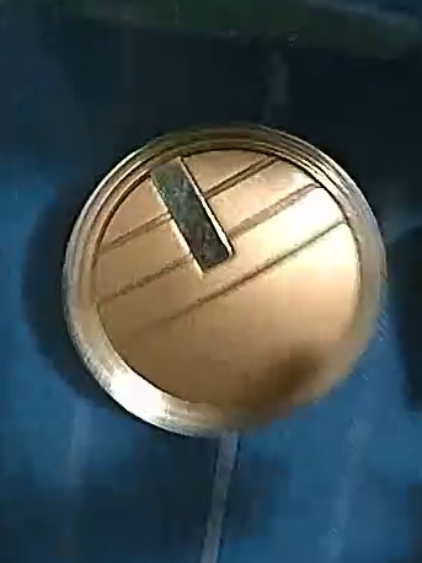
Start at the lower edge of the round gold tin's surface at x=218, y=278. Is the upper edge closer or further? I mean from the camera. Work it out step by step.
Normal (right, down, forward): (0.05, 0.16, -0.99)
Result: closer

